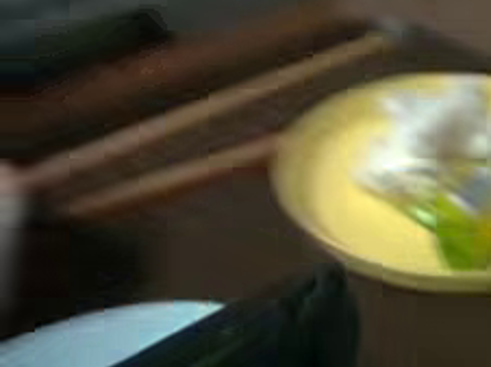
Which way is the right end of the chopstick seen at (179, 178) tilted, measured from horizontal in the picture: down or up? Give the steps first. Ends: right (280, 144); left (61, 218)
Result: up
